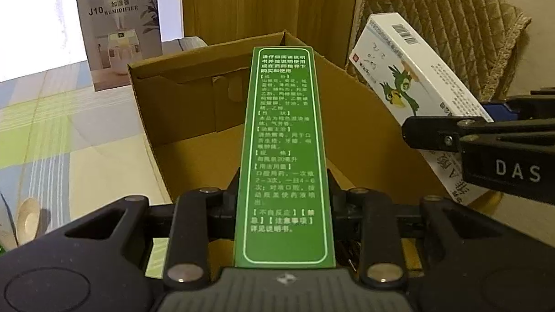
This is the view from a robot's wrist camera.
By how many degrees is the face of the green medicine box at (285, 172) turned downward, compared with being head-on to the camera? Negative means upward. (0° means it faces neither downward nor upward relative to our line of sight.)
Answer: -34
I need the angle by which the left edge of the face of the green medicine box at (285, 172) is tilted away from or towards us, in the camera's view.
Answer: Towards us by 1°.
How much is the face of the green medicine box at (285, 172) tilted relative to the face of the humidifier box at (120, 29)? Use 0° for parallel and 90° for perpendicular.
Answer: 82°.
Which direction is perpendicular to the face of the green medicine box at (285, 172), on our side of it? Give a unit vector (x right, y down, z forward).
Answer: (0.00, -0.60, -0.80)
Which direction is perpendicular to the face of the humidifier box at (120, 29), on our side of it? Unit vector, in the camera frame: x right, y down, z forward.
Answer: (0.40, 0.63, -0.66)
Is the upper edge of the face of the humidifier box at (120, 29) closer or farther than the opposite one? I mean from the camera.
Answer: Closer.
